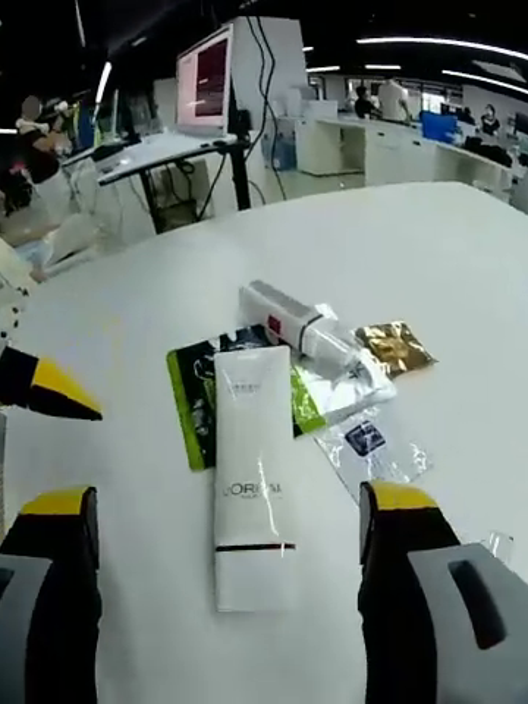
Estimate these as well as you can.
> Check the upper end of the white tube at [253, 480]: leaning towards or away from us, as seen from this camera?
away from us
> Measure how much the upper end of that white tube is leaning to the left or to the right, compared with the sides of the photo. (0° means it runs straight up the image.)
0°
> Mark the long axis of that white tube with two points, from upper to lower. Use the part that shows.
[251, 347] and [252, 611]
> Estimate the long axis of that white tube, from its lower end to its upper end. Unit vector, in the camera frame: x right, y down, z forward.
[-0.05, -0.64, 0.76]
